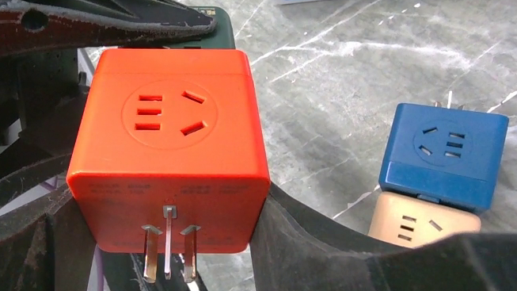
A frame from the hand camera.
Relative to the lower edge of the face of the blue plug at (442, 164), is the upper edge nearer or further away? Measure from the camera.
Further away.
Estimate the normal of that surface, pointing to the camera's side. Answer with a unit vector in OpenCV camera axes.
x=-0.35, y=-0.25, z=-0.90
